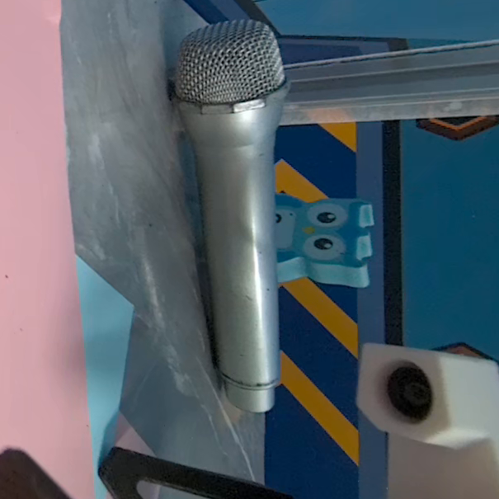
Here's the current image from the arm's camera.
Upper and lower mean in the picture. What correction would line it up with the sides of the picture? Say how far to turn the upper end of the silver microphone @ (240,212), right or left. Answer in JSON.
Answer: {"turn": "right", "degrees": 3}
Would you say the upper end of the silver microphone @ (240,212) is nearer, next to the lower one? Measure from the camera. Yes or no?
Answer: yes
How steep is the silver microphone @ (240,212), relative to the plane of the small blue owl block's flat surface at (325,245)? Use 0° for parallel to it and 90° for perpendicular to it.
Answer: 70°
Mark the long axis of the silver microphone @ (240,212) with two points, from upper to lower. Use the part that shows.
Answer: (230,21) and (250,411)
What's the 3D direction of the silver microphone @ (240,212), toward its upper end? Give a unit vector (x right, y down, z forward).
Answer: [0.00, -0.83, -0.56]
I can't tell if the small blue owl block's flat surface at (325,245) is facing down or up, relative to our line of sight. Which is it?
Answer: up
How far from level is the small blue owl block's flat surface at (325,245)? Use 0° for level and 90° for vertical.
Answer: 90°
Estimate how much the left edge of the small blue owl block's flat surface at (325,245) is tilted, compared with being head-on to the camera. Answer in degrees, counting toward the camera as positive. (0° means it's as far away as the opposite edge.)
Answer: -5
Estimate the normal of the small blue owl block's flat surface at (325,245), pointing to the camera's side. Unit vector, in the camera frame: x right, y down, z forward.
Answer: [-0.13, -0.60, -0.79]
